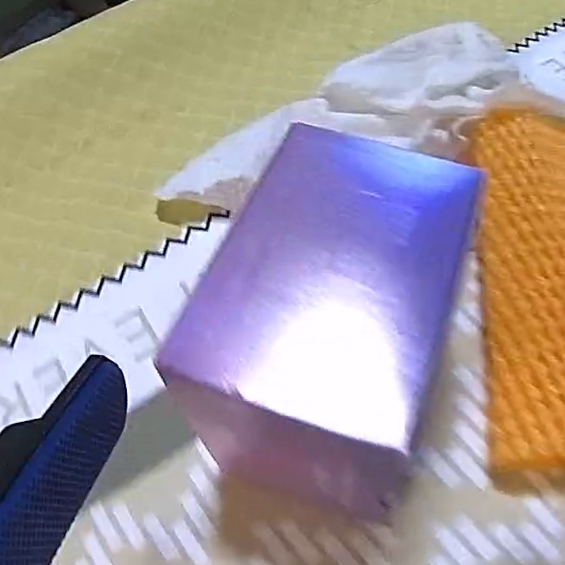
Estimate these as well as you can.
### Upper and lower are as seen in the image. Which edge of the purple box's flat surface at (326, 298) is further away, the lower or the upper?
Upper

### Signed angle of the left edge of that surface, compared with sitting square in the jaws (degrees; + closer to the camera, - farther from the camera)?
1

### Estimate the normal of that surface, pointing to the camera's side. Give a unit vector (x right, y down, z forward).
x=-0.07, y=-0.53, z=-0.85

